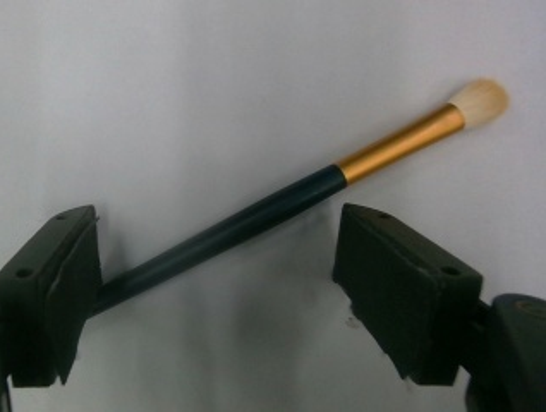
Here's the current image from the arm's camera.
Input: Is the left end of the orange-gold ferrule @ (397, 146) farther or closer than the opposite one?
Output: closer
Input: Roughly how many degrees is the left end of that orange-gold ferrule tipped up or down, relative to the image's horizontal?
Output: down by 27 degrees
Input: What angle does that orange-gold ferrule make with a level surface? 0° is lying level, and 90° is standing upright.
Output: 2 degrees
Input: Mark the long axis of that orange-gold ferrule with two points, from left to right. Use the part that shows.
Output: (342, 174) and (461, 113)
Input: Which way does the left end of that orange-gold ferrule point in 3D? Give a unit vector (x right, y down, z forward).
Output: [-0.87, 0.45, -0.19]
